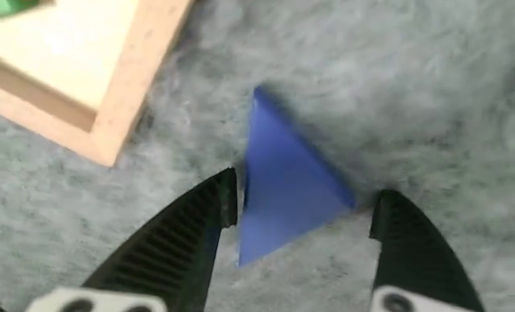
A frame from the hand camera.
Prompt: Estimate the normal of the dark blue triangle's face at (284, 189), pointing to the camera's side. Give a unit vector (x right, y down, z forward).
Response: (-0.13, 0.58, -0.81)

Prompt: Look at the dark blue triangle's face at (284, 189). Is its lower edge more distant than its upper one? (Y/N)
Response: Y

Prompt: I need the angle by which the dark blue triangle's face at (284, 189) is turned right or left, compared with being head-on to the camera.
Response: Left by 5°.

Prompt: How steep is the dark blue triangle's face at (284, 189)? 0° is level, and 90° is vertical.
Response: 1°.

